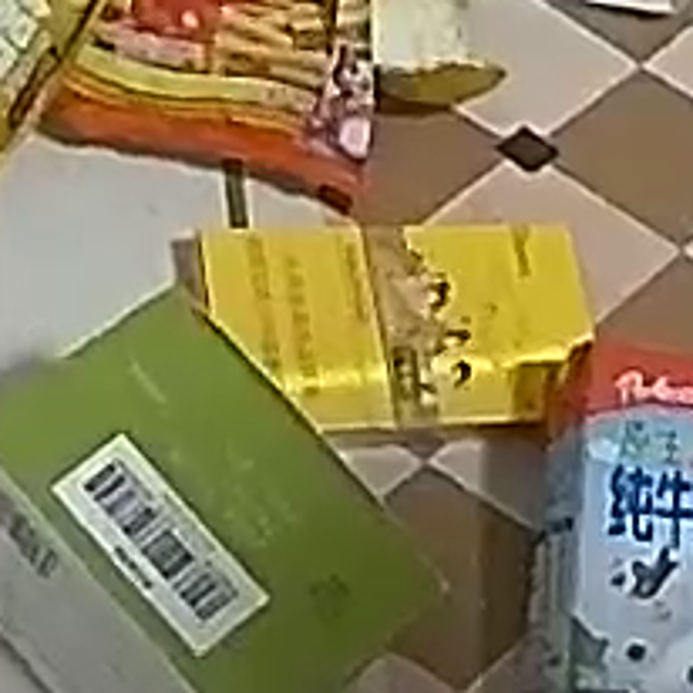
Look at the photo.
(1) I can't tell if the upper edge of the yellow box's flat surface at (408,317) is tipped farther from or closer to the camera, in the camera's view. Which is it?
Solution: farther from the camera
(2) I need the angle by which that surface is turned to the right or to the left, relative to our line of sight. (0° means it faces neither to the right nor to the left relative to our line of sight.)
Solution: 20 deg to the right
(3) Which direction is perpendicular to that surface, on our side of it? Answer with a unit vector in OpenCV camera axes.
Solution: [0.29, -0.40, -0.87]
